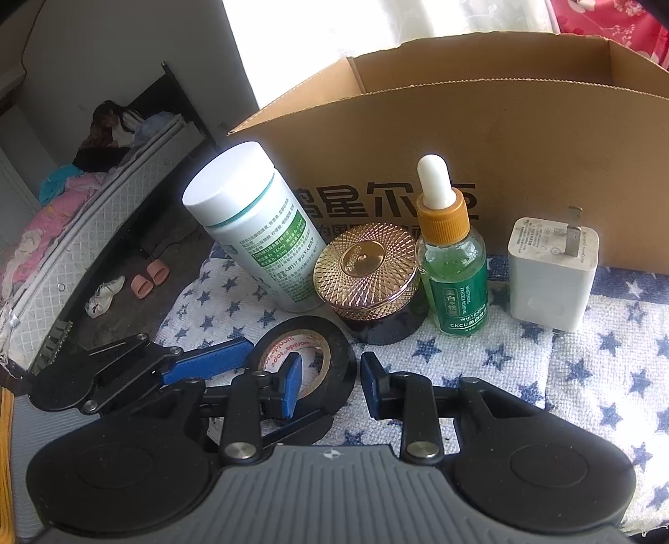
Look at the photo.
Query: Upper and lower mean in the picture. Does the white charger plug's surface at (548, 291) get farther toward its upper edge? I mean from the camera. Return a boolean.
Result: false
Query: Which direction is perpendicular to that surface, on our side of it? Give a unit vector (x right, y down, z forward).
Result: x=-0.54, y=0.73, z=-0.42
